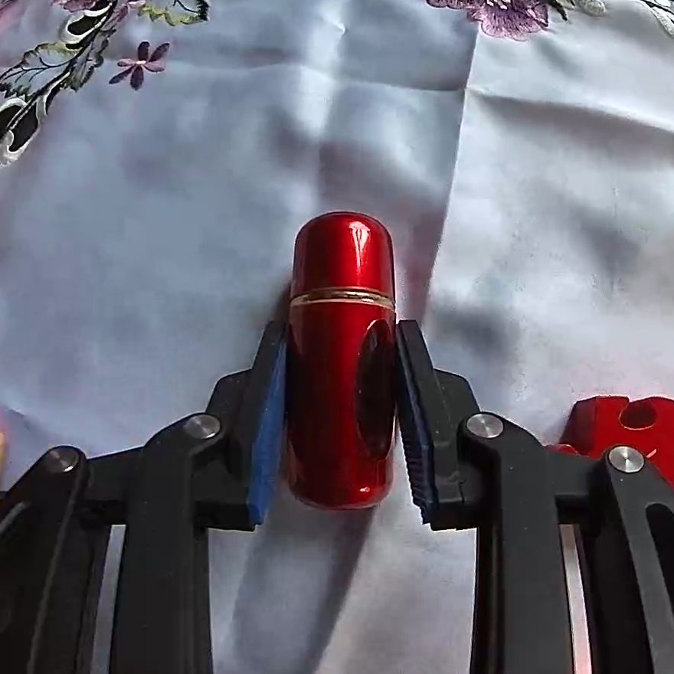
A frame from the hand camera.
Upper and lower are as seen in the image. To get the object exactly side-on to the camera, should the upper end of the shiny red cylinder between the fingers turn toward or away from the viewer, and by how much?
turn it 4 deg toward the viewer
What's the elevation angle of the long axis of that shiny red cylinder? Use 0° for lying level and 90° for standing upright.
4 deg
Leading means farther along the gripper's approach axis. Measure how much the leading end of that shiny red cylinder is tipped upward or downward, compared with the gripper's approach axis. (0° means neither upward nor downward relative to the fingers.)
53 deg up
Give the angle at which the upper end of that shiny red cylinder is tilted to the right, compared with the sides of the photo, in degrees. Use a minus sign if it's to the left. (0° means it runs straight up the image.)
0
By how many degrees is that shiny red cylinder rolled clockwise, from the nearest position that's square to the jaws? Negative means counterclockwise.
0
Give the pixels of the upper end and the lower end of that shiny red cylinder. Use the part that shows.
(341, 212) and (341, 509)
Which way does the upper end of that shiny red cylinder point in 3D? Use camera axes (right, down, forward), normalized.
[0.00, -0.99, 0.12]
